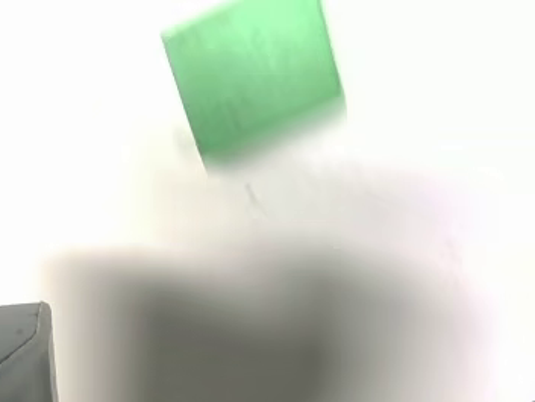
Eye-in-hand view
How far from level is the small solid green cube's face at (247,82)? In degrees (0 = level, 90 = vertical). 2 degrees
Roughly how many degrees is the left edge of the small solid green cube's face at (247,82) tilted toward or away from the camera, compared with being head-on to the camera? Toward the camera by 7 degrees
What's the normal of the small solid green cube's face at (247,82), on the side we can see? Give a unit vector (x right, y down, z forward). [0.16, 0.15, -0.98]
